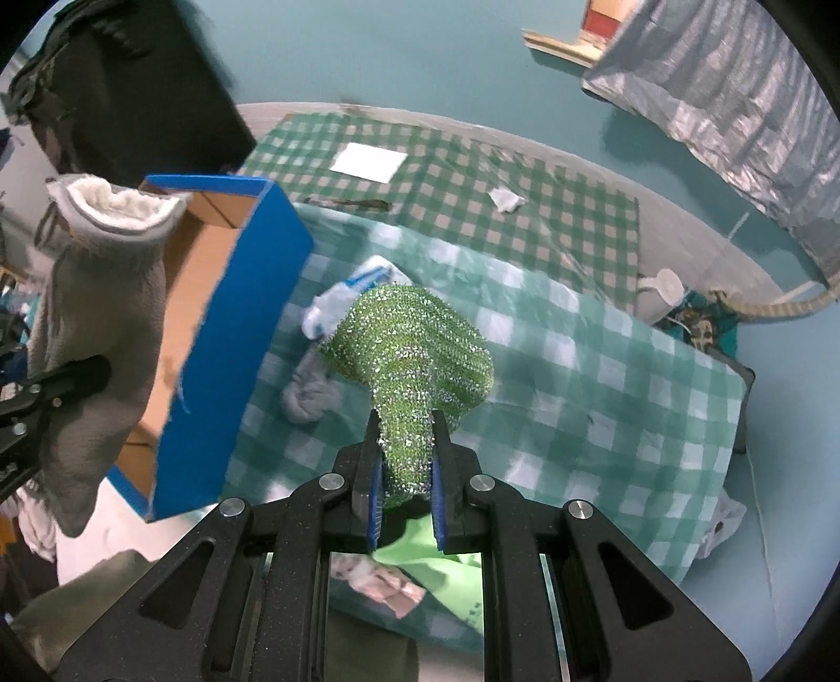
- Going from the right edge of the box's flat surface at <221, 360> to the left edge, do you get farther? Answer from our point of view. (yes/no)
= No
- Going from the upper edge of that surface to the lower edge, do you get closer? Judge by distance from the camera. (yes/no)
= No
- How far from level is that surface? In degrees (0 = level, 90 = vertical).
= 88°
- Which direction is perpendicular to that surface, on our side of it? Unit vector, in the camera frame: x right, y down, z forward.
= x=0.95, y=0.31, z=-0.08
